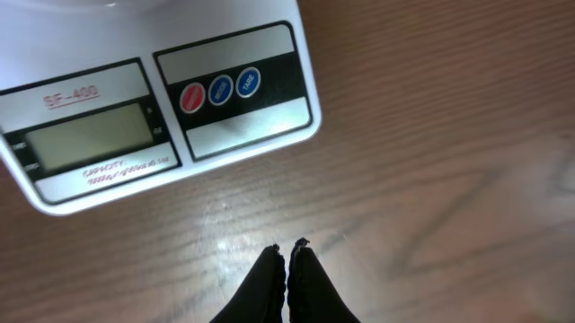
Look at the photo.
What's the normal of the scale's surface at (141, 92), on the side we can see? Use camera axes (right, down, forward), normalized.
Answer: [0.22, 0.28, -0.94]
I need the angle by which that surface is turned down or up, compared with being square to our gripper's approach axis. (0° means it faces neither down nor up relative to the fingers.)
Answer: up by 9°
